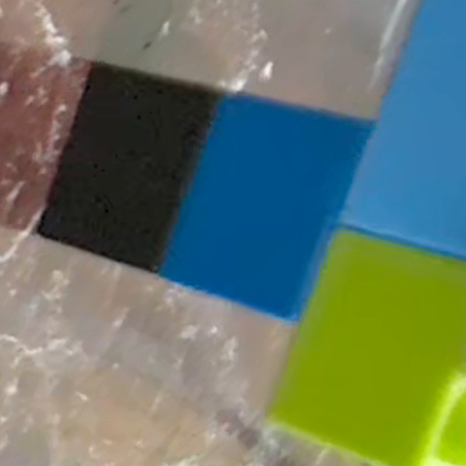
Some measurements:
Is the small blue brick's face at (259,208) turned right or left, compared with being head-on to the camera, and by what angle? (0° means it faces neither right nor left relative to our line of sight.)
left by 10 deg
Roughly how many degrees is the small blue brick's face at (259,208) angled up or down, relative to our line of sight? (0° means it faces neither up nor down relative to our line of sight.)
up by 4 deg
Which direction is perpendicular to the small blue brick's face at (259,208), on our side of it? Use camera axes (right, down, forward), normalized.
[-0.19, -0.05, -0.98]
